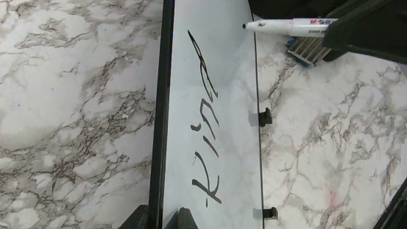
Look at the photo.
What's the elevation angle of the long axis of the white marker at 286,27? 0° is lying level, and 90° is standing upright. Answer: 33 deg
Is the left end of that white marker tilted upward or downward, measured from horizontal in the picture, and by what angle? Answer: 2 deg upward
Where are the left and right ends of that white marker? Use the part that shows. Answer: 243,26 and 333,29
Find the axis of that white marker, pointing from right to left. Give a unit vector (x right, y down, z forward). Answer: (-0.98, -0.11, 0.17)
